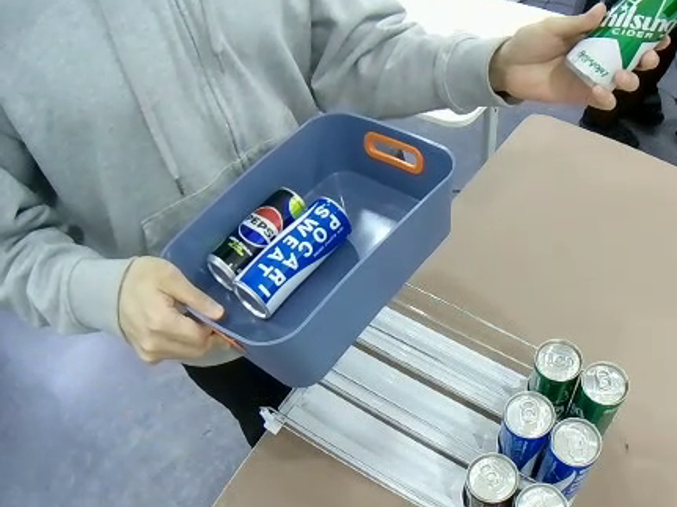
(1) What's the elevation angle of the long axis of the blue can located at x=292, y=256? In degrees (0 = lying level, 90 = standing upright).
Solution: 2 deg
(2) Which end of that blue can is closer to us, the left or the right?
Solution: The left end
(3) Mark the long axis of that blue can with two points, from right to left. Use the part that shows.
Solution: x=342, y=208 and x=244, y=305
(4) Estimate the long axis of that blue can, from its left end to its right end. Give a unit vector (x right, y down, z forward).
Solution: x=0.65, y=-0.65, z=0.38
